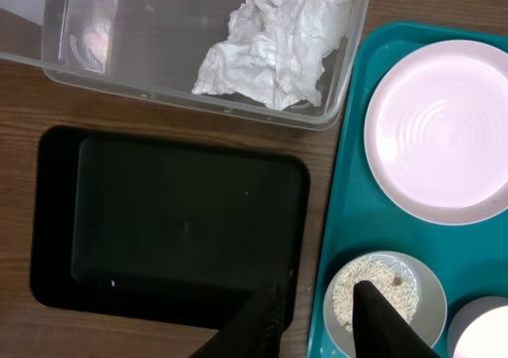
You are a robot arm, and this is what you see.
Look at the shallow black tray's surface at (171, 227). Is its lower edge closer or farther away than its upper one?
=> Farther away.
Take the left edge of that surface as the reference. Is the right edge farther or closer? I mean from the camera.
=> Closer.
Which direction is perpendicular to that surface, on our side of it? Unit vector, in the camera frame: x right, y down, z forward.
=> x=-0.20, y=0.07, z=-0.98
